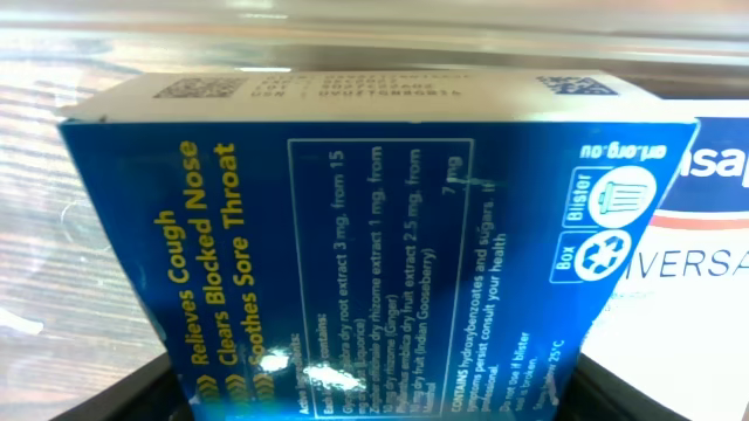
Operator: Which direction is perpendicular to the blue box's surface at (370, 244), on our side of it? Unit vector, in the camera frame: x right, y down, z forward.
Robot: (0.00, 0.41, -0.91)
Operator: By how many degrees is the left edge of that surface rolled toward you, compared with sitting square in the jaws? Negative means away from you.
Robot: 0
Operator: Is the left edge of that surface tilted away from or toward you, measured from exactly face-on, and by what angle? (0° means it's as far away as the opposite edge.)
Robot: away by 1 degree
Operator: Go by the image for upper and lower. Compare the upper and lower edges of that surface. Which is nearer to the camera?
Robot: upper
